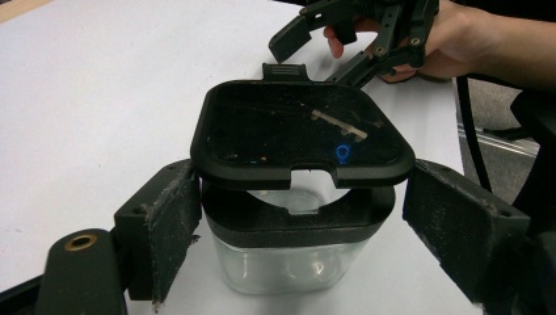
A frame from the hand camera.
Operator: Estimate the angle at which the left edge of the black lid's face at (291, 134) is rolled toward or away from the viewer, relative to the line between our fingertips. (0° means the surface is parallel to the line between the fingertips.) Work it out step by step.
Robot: Normal (right, down, forward): (0.03, -0.74, -0.68)
Line between the fingertips: (1.00, 0.01, 0.00)
Result: Toward by 2 degrees.
